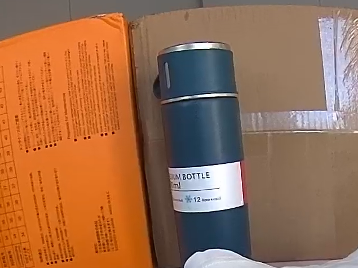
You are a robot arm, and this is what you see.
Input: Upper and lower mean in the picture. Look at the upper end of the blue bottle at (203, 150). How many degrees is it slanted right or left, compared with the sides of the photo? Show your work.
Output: Ends: upper (189, 42); lower (217, 259)
Result: left by 7°
